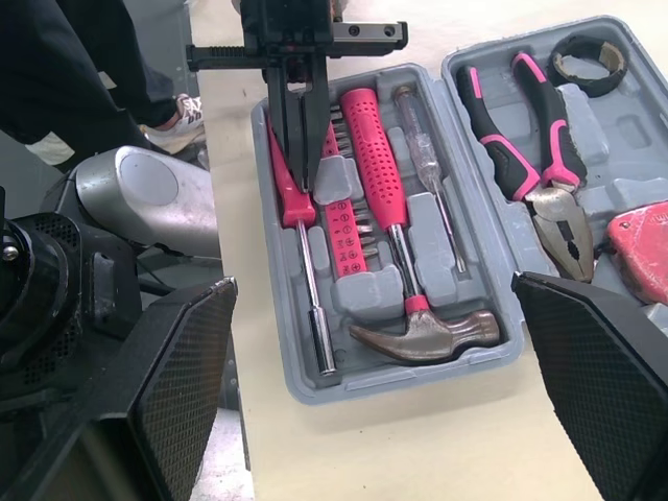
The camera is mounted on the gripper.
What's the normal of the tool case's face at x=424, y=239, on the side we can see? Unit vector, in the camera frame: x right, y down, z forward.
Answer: [-0.12, -0.41, -0.90]
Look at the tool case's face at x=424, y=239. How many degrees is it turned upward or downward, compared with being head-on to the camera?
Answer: 26° up
